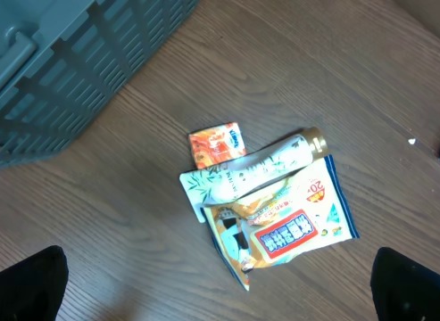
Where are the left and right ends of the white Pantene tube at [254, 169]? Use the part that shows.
[187, 198] and [324, 140]
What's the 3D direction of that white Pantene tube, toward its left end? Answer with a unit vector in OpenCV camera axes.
(-0.92, 0.39, 0.03)
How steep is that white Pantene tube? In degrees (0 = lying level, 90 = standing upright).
8 deg.
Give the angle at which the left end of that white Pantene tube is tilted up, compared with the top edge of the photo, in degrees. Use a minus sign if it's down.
-23
